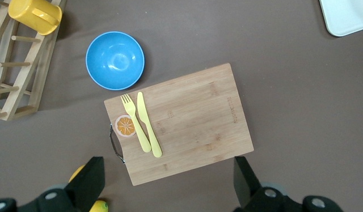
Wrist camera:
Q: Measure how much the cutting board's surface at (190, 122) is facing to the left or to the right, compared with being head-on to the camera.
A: right by 2°
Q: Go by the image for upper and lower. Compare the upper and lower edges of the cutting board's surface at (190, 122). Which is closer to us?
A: upper
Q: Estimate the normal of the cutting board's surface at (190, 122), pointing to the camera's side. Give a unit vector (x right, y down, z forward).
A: [-0.01, 0.20, -0.98]
